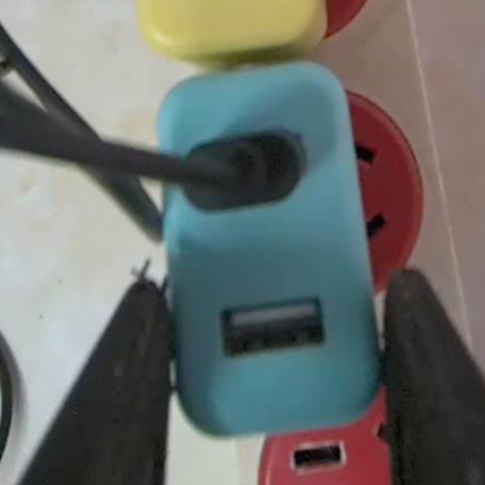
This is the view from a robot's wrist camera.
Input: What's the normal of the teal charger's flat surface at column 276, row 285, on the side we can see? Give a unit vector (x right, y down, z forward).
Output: [-0.05, 0.17, -0.98]
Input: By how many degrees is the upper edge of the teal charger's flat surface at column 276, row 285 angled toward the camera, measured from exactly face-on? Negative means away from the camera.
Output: 12
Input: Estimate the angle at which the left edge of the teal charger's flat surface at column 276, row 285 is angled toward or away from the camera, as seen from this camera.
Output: 1 degree away
